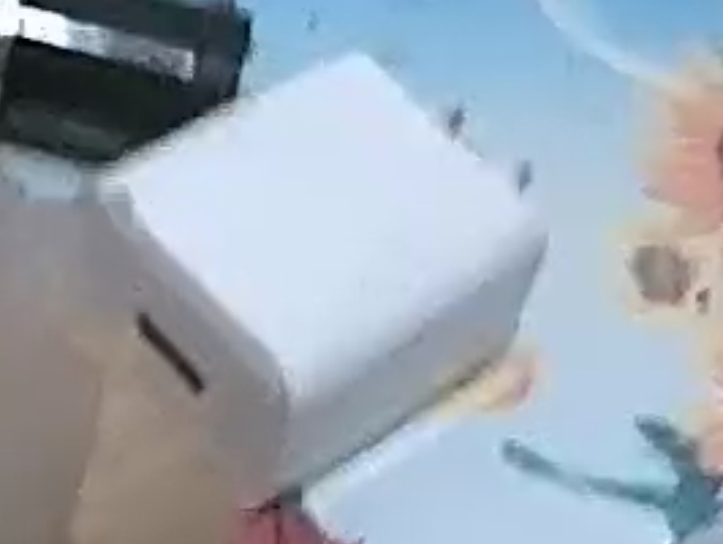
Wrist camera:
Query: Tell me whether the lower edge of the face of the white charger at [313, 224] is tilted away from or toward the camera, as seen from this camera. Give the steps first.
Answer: Normal (right, down, forward): (0.25, -0.65, -0.72)
Result: toward the camera
